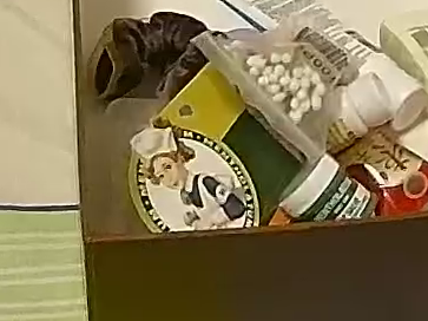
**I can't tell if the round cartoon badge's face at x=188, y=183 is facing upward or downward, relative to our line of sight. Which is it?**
Upward

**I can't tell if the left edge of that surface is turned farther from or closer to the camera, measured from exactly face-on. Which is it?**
Closer to the camera

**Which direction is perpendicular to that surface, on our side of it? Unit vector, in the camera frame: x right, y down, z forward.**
x=0.55, y=-0.45, z=-0.70

